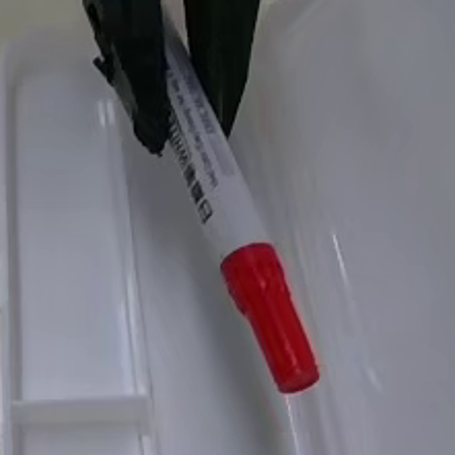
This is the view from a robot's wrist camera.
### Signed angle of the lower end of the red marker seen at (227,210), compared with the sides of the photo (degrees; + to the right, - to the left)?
22

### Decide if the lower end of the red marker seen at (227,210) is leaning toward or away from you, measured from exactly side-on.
Toward me.

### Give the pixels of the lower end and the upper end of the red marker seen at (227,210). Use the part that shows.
(299,391) and (154,28)

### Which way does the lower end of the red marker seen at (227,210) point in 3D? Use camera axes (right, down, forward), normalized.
(0.35, 0.88, -0.33)

